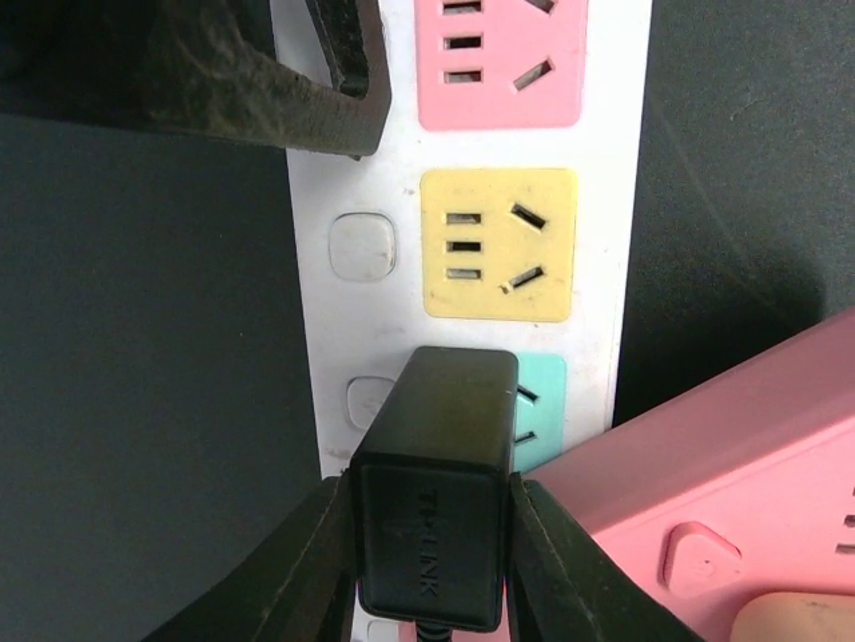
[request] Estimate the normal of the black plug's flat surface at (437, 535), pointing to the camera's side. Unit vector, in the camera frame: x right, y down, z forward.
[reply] [-0.19, 0.32, -0.93]
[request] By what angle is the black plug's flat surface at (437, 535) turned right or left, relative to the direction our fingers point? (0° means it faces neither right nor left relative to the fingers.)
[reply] 10° left
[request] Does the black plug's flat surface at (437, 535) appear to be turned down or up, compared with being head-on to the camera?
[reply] down
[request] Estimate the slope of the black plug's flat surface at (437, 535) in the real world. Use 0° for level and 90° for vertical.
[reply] 1°
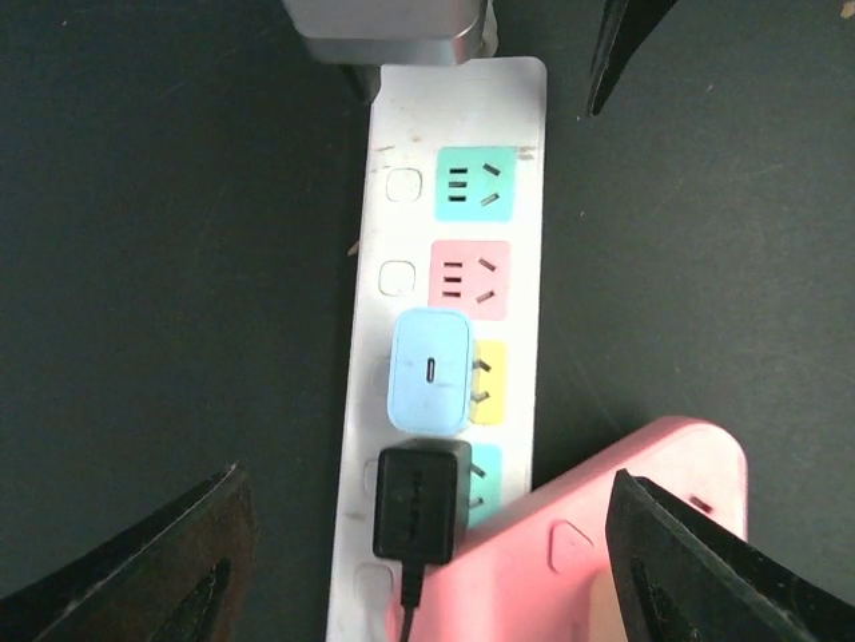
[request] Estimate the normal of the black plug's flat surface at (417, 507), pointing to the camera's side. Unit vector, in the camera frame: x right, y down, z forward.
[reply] [-0.08, -0.13, -0.99]
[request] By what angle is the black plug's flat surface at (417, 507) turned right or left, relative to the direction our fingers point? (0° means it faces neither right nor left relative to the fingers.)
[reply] 4° left
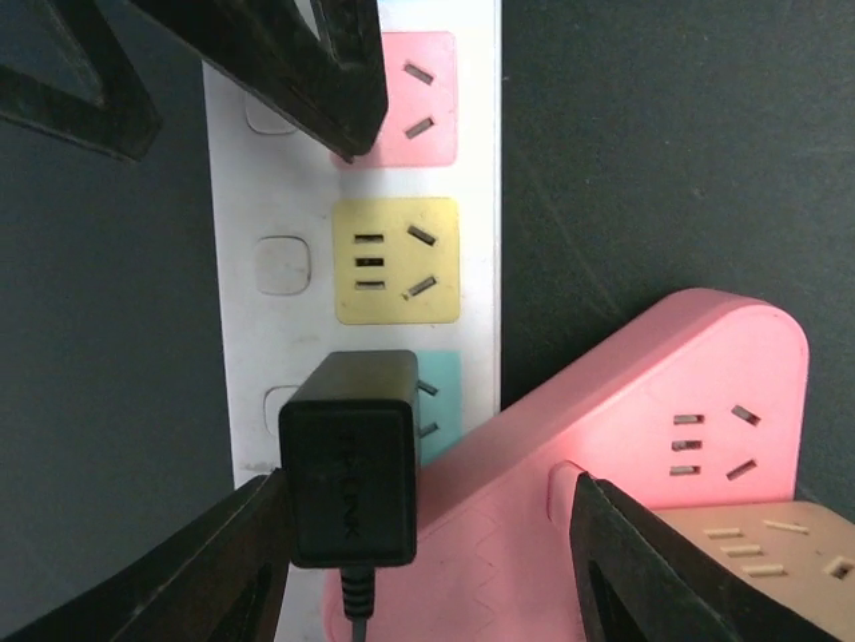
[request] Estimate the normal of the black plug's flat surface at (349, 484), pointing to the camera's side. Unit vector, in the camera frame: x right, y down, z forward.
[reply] [-0.02, 0.17, -0.99]
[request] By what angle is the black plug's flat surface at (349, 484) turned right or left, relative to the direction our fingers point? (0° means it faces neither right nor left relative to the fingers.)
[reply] 0°
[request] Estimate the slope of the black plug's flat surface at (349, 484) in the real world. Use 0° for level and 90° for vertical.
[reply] 19°
